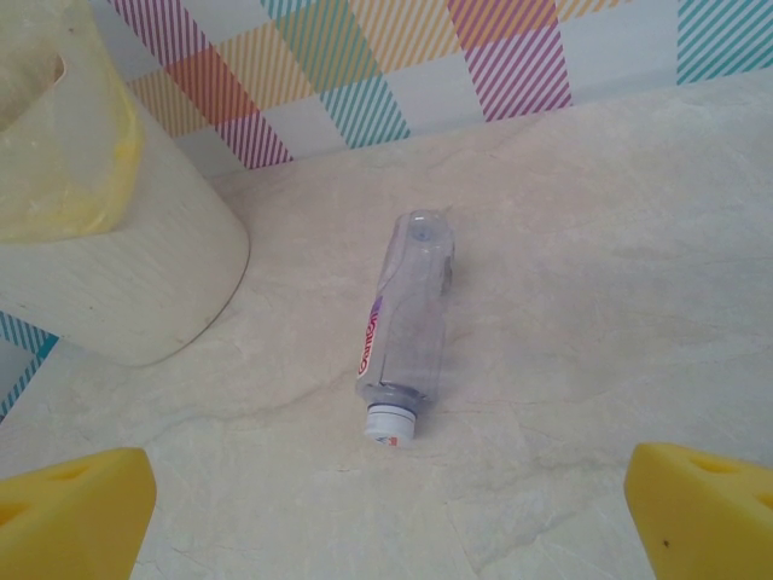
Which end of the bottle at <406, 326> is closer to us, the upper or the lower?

lower

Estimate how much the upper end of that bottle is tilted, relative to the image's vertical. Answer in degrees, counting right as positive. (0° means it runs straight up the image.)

8

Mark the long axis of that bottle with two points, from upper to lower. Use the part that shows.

<422, 209> and <389, 445>

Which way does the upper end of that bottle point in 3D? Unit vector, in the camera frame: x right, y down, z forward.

(0.14, -0.76, 0.63)

